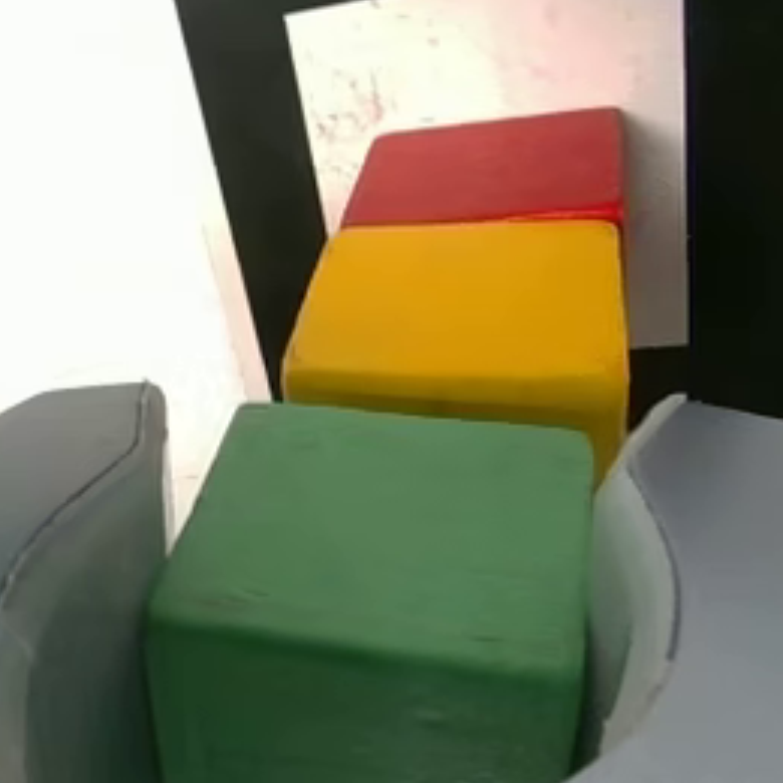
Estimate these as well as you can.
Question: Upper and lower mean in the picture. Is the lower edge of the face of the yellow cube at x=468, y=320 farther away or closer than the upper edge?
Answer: closer

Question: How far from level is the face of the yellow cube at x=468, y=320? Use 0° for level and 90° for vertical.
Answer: 88°

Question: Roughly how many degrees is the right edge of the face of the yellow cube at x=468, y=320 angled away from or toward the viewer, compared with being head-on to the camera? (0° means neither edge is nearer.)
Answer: toward by 5°

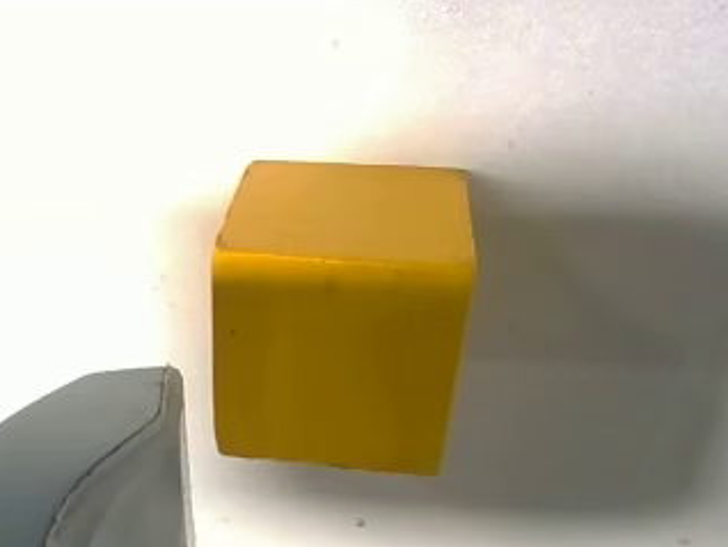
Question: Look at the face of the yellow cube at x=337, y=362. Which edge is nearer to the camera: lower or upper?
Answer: upper

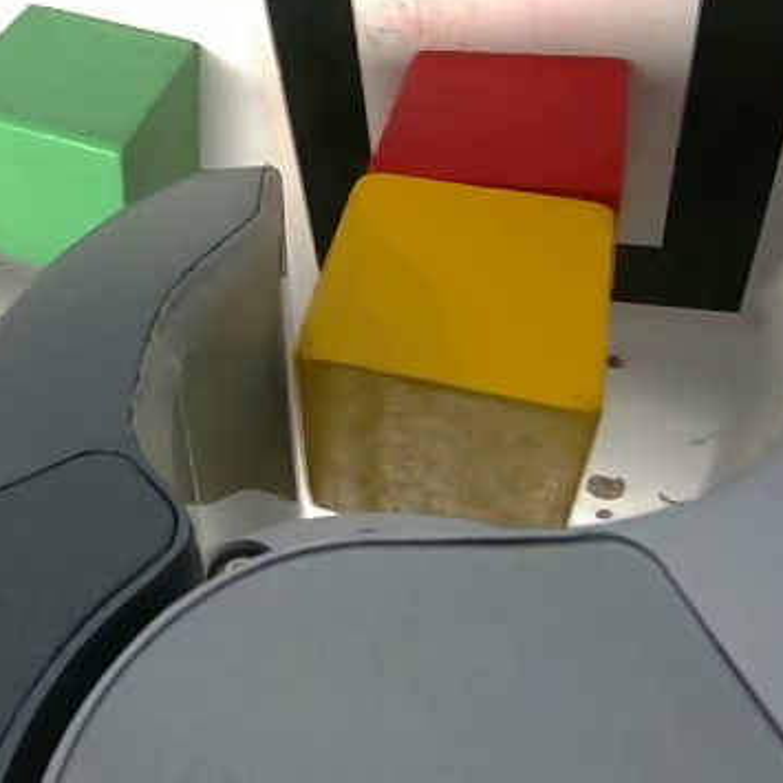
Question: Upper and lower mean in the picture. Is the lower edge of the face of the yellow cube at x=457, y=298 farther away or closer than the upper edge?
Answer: closer

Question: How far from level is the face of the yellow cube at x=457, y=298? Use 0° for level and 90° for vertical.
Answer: 89°

